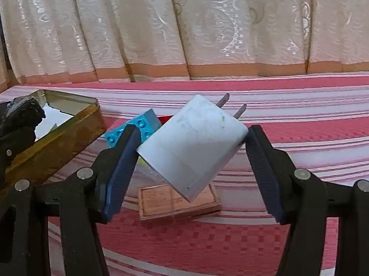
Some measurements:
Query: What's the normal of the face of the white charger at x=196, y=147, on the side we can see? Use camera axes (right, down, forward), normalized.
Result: x=-0.05, y=-0.35, z=-0.94
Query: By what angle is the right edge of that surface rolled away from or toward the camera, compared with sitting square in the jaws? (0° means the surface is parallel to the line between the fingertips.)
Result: 1° toward
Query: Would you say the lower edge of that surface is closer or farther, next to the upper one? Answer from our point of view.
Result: closer
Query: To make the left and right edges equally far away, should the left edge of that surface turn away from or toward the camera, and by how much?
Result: 0°
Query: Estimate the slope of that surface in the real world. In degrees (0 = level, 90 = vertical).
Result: 34°
